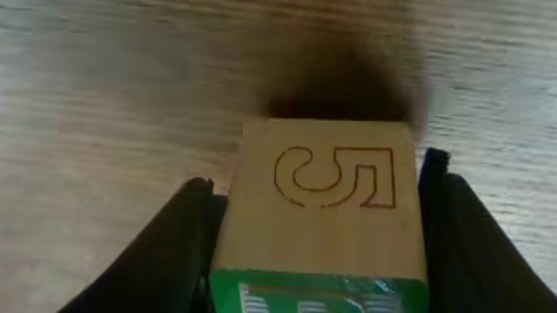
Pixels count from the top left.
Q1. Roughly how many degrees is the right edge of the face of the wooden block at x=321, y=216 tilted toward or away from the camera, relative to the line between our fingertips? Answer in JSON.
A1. {"direction": "toward", "degrees": 2}

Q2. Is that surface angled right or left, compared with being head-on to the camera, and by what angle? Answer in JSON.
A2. {"direction": "none", "degrees": 0}

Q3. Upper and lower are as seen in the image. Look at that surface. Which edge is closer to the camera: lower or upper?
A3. lower

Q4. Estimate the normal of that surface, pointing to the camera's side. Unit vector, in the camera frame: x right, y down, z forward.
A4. (-0.05, -0.61, -0.79)

